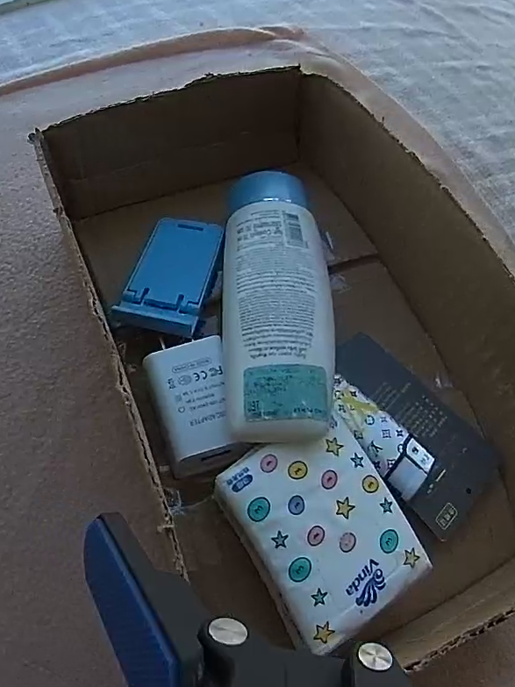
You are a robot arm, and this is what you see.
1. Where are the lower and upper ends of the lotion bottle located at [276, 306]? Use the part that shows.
[276, 441] and [263, 171]
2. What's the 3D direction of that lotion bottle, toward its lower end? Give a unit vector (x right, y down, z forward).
[-0.01, 0.79, -0.61]
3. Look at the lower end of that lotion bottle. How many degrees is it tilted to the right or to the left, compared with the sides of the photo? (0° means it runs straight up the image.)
3 deg right
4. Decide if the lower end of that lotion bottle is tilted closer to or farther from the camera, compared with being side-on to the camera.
closer
